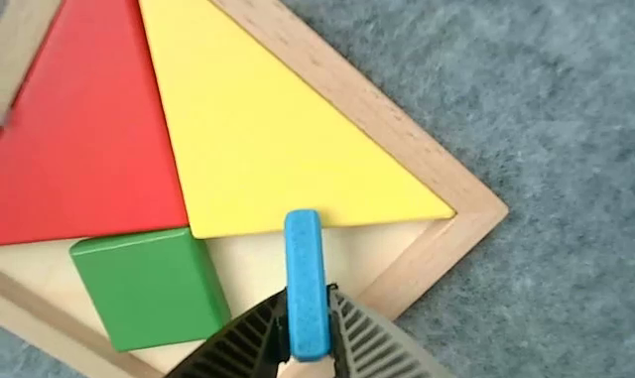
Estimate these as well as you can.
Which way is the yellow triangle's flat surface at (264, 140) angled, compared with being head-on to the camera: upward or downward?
Down.
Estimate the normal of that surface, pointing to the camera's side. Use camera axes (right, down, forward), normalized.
(-0.02, 0.27, -0.96)
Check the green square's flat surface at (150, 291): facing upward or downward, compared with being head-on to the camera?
Down.
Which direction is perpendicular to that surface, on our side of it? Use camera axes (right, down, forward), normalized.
(-0.05, 0.31, -0.95)
